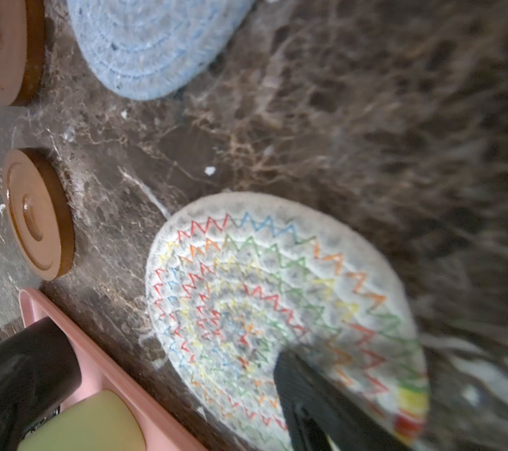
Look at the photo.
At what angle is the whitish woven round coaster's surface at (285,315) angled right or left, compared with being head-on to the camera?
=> 20° left
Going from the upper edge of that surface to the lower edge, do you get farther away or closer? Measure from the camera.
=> farther away
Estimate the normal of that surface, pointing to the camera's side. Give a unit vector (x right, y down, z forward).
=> x=-0.35, y=0.28, z=-0.89
